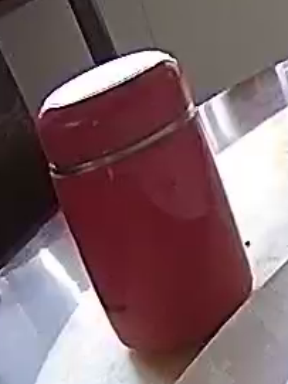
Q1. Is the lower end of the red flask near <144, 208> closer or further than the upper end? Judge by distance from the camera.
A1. Further.

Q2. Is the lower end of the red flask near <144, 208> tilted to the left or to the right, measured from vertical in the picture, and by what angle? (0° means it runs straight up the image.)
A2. 19° right.

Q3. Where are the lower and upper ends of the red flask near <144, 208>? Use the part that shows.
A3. <198, 352> and <97, 65>

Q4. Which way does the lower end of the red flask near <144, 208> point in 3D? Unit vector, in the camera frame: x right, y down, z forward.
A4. (0.35, 0.89, 0.29)

